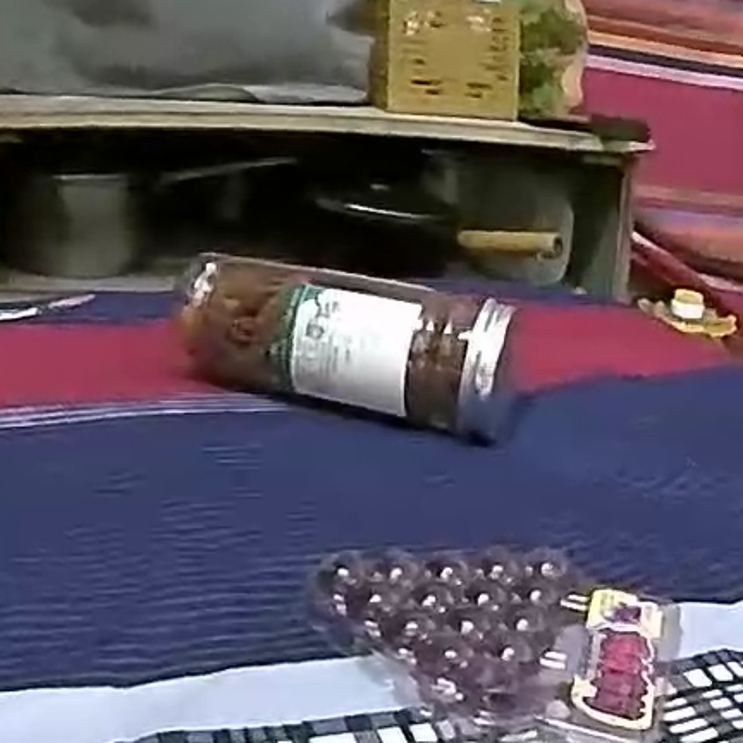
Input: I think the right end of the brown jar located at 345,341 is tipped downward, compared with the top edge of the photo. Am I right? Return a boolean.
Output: true
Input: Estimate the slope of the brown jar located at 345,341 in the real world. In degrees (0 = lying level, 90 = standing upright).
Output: 0 degrees
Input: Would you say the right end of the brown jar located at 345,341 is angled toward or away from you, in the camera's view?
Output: toward
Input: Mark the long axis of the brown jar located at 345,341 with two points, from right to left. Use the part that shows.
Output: 514,379 and 175,306
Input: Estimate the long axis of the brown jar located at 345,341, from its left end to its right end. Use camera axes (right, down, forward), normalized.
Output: x=0.92, y=0.20, z=-0.34
